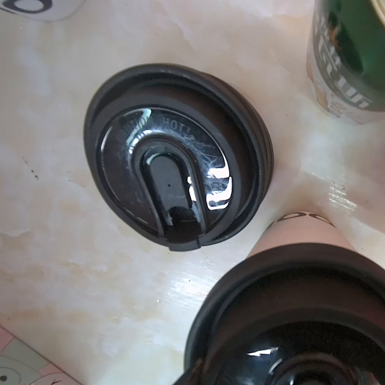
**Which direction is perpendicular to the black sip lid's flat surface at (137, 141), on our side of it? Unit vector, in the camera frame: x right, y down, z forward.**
[-0.34, 0.34, -0.87]

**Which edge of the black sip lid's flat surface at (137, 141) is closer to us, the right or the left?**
right

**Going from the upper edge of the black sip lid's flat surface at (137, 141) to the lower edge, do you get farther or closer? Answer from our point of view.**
farther

